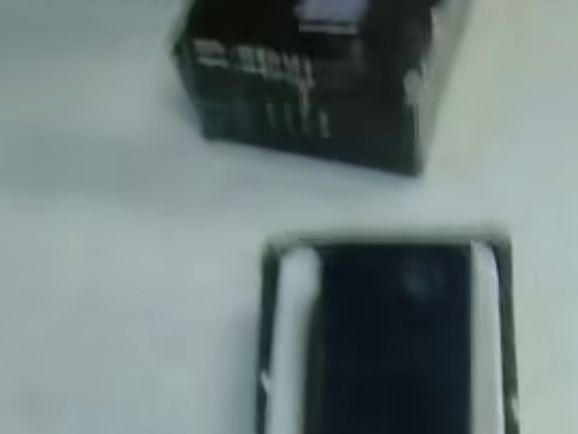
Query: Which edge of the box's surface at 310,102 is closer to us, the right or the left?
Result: the right edge
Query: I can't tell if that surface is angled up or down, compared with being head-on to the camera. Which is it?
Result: down
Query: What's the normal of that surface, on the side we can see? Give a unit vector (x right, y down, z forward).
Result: x=-0.33, y=0.73, z=-0.61
